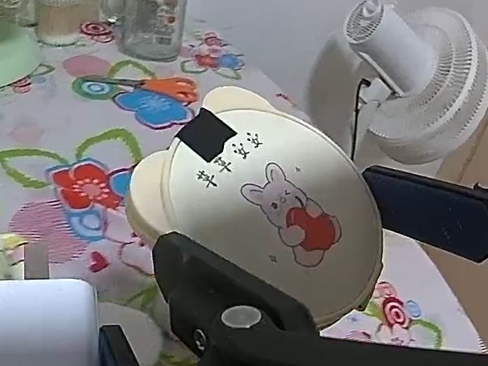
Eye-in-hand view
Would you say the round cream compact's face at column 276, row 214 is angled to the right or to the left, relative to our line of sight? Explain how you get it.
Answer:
Normal (right, down, forward): [0.33, -0.52, -0.79]
Result: right
